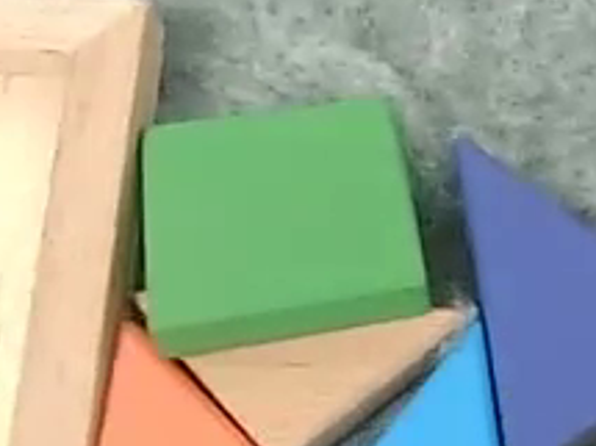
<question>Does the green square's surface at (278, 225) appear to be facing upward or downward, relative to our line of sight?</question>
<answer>Up</answer>
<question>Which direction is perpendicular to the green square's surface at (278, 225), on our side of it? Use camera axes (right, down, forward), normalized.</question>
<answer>[-0.11, -0.46, -0.88]</answer>
